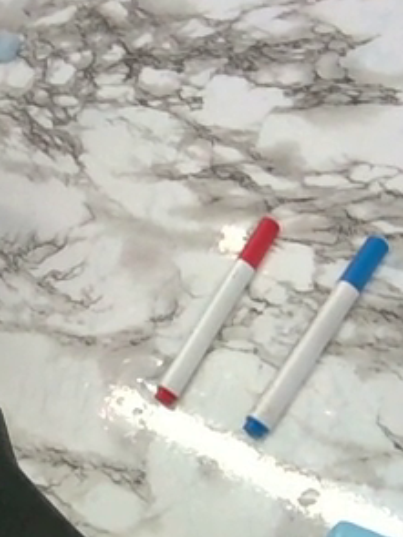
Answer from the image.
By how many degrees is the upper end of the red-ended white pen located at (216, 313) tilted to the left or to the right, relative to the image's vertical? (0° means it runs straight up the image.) 32° right
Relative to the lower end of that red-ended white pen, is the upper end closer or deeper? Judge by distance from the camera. deeper
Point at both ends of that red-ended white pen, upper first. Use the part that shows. (274, 220) and (161, 403)
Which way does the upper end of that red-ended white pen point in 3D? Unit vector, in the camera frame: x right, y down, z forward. (0.48, -0.81, 0.33)
